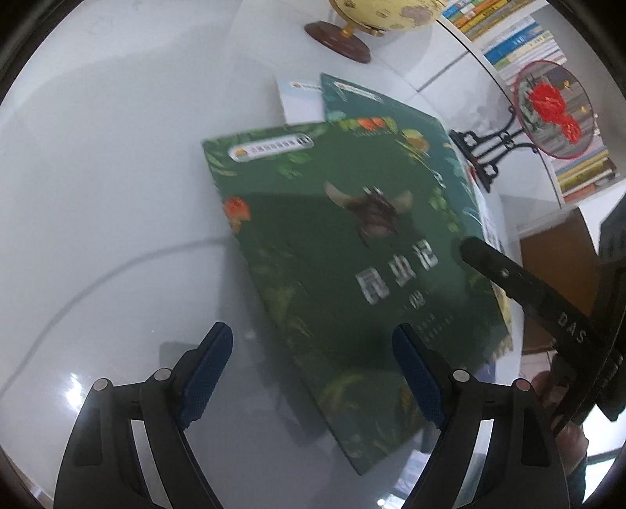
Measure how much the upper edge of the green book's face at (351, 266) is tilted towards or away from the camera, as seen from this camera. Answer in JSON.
{"direction": "away", "degrees": 17}

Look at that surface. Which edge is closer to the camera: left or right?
Left.

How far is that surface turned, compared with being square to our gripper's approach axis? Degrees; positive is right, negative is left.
17

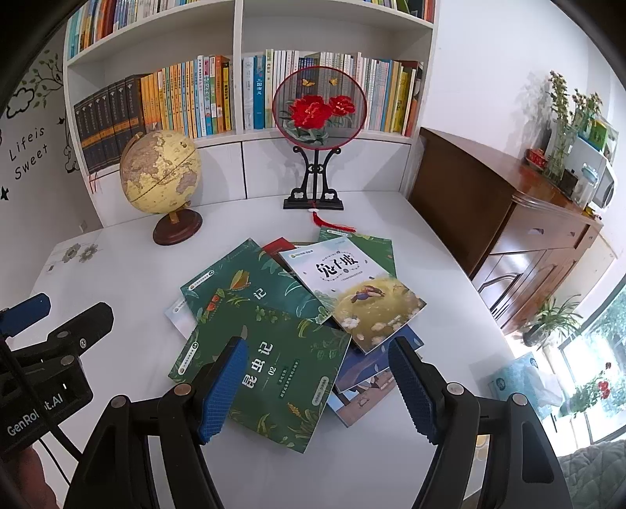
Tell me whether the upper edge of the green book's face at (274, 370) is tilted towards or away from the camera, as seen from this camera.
Away.

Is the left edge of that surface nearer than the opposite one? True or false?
False.

